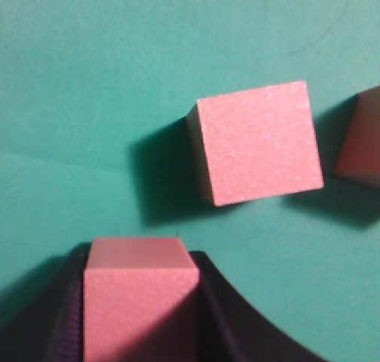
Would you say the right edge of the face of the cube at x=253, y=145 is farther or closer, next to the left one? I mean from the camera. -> Farther.
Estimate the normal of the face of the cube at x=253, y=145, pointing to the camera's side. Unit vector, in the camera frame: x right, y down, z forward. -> x=0.10, y=0.05, z=-0.99
